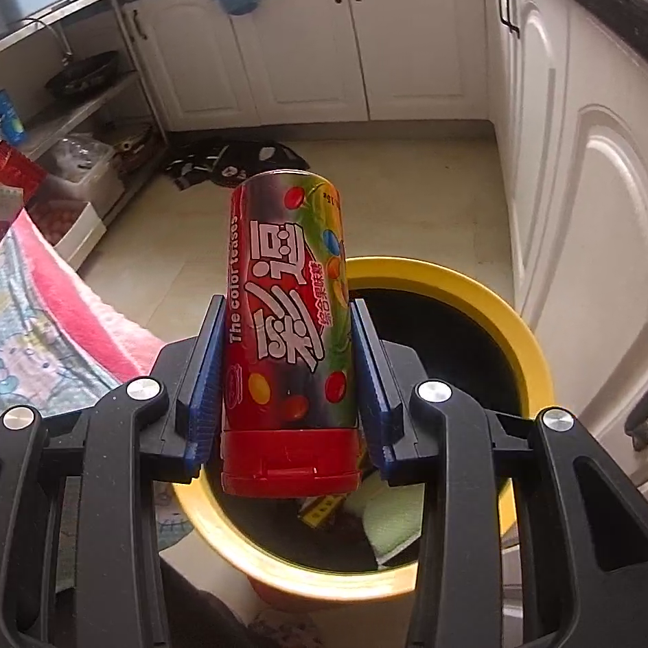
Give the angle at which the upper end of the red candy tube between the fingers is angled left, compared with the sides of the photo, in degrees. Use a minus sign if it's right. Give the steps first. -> Ends: upper (283, 170); lower (294, 497)
Result: 2
